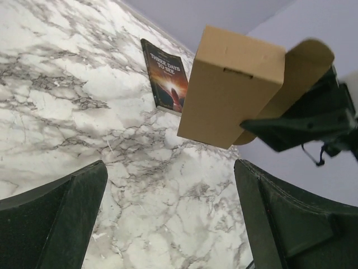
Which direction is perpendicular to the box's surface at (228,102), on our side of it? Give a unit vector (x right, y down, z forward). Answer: [-0.23, 0.86, -0.46]
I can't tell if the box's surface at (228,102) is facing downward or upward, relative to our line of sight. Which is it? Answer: down
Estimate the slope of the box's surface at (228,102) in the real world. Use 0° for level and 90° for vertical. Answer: 73 degrees
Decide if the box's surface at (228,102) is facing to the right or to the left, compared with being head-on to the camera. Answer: left
